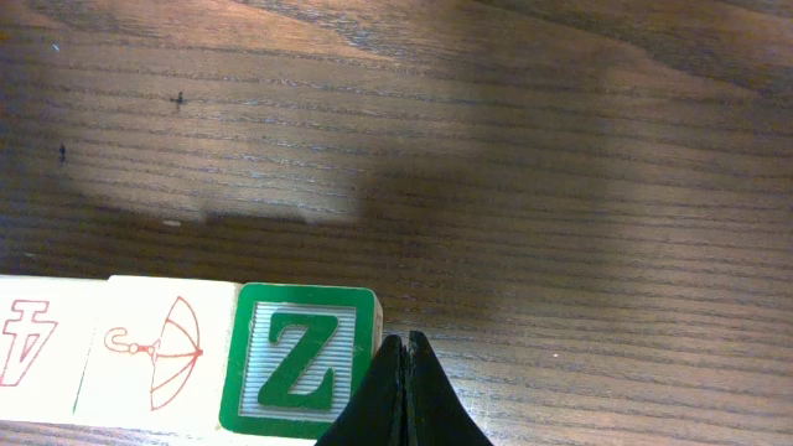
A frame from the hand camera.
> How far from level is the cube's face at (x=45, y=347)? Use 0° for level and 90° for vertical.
19°
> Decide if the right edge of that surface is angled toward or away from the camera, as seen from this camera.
Toward
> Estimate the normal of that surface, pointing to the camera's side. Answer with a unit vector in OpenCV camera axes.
[-0.07, -0.28, -0.96]
